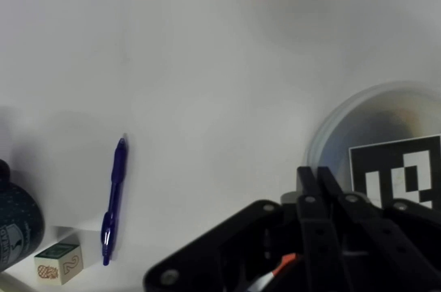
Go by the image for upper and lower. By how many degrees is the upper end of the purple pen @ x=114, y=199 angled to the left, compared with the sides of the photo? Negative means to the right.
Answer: -8
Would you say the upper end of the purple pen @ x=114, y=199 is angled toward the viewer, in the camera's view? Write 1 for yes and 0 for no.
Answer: 1
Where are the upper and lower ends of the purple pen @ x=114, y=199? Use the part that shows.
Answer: x=123, y=138 and x=104, y=265
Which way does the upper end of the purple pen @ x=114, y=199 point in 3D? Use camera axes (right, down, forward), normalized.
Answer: (0.21, -0.95, -0.24)
